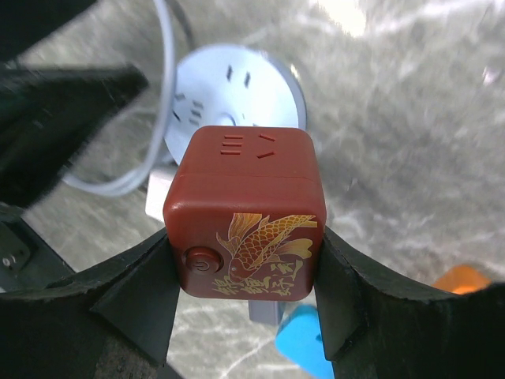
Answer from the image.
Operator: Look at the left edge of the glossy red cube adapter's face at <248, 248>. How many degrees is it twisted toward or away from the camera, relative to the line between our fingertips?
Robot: 2° away
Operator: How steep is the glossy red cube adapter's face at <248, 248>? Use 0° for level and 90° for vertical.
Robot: 21°
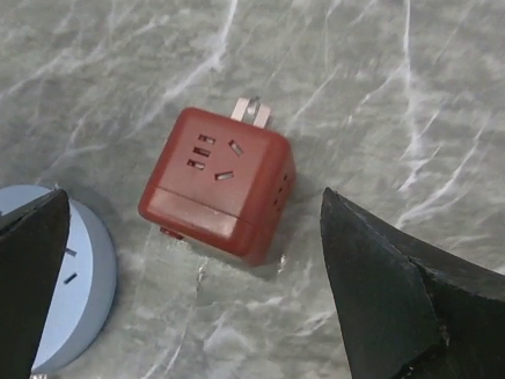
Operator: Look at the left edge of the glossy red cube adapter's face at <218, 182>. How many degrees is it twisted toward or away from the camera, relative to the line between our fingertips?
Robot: 12° away
